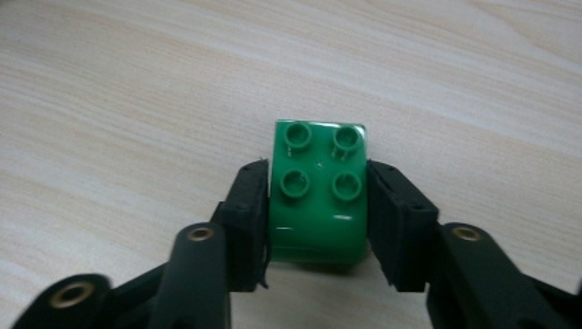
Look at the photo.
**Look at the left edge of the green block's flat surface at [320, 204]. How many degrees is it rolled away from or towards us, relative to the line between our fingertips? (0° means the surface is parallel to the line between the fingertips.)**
Towards by 1°.

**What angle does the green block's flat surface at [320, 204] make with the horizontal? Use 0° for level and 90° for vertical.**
4°.

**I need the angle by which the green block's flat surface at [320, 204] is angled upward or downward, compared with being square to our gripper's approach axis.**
Up by 33°.

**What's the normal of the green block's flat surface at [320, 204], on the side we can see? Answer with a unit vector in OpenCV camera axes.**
x=0.03, y=-0.25, z=-0.97

